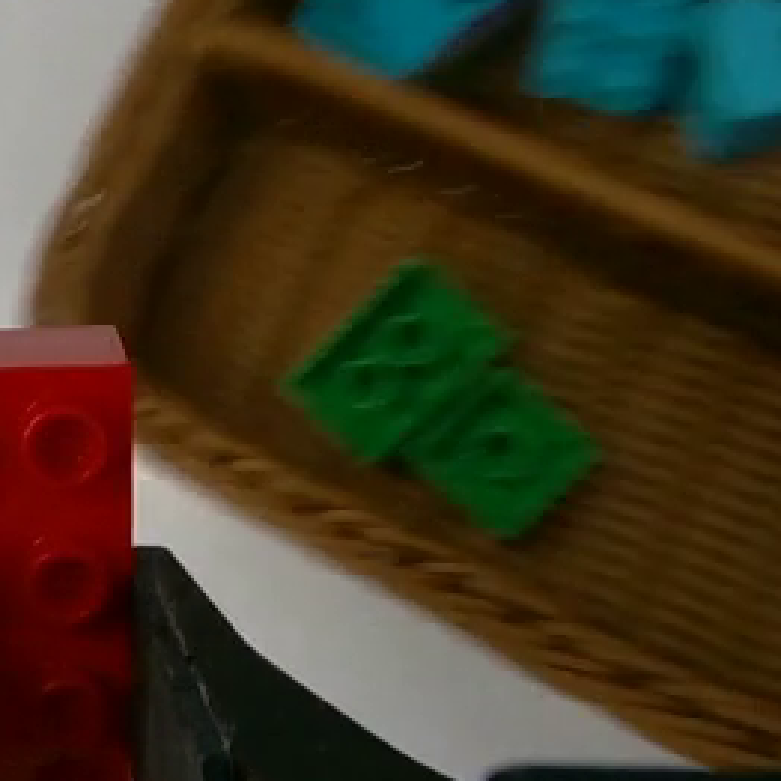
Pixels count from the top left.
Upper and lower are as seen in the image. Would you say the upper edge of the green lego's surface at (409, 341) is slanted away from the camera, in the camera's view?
Yes.
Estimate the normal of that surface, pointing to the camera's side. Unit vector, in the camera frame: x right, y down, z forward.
x=-0.04, y=-0.20, z=-0.98
